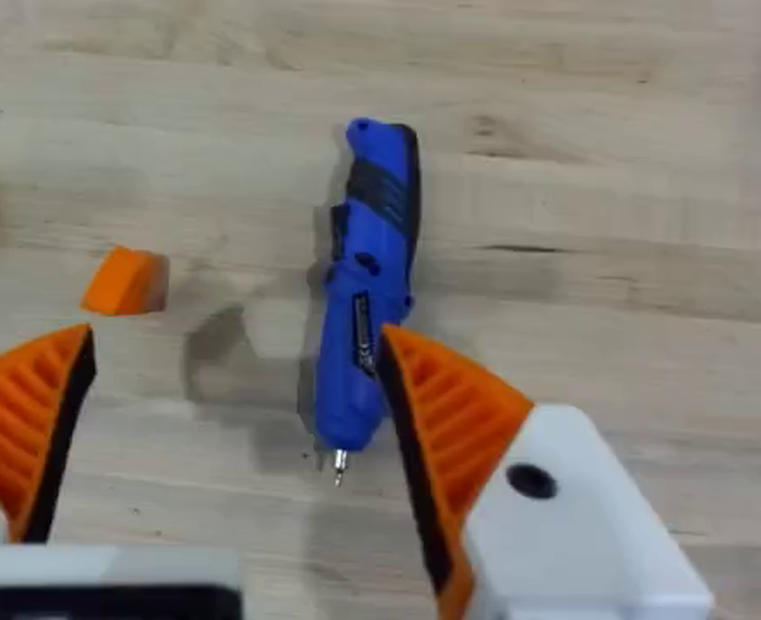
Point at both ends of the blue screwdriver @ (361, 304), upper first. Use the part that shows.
(392, 121) and (332, 483)
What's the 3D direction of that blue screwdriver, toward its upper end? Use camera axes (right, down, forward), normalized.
(0.16, -0.99, 0.06)
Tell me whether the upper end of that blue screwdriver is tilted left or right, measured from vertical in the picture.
Right.
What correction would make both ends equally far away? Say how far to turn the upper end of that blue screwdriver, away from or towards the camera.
Turn it towards the camera by 4°.
